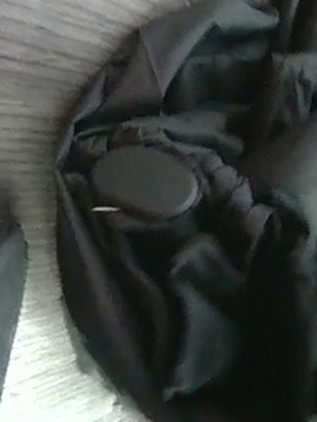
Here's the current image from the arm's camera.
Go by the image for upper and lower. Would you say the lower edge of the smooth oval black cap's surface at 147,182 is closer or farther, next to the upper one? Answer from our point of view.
closer
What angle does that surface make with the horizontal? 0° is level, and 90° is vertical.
87°
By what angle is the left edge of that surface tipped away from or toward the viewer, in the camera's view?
away by 4°
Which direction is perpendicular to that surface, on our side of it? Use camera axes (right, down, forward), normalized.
(-0.05, -0.56, -0.83)
